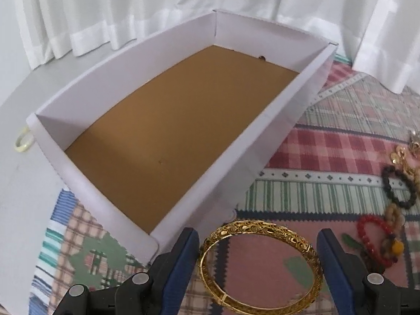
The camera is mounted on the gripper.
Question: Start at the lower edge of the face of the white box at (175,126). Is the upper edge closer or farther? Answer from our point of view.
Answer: farther

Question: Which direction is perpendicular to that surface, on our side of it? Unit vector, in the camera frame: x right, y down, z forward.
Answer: (-0.05, -0.62, -0.78)

